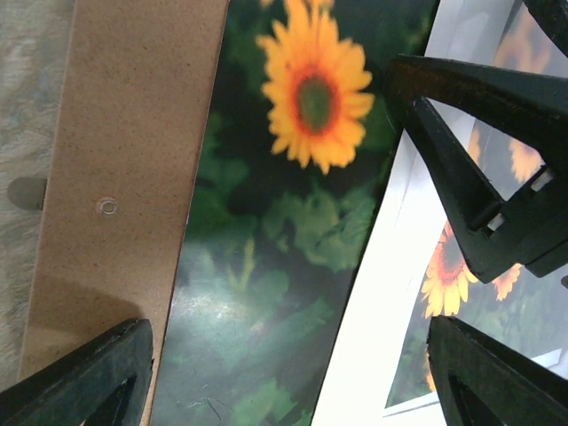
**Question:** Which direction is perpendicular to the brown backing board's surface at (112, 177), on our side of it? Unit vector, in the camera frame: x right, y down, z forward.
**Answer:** (0.54, 0.21, -0.82)

